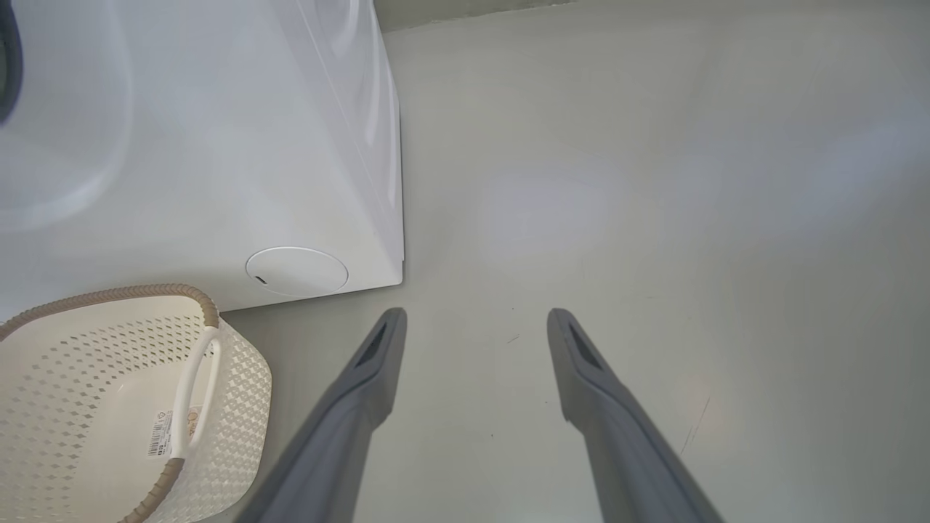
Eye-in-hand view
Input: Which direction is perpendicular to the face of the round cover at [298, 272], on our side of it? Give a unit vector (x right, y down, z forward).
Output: (0.13, 0.84, -0.53)
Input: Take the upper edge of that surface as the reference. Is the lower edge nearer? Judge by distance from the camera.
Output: no
